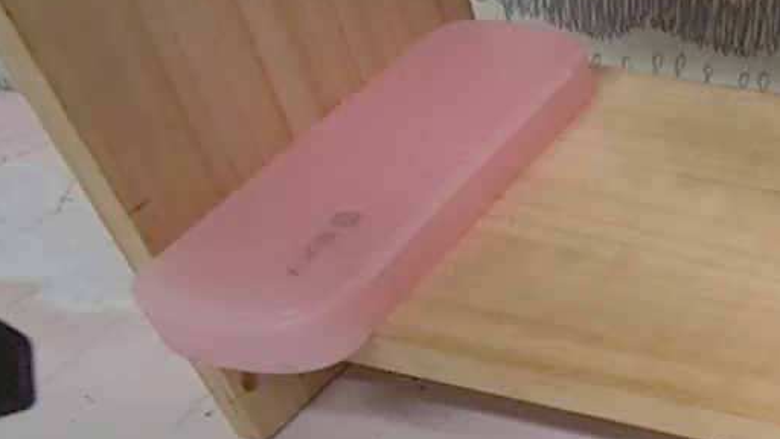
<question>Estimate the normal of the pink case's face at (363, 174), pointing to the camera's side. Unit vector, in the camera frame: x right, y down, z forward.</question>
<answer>(-0.30, -0.85, -0.43)</answer>
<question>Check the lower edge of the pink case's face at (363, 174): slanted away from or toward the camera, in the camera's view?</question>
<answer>toward</answer>
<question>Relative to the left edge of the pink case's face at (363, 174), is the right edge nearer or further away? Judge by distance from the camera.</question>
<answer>nearer</answer>
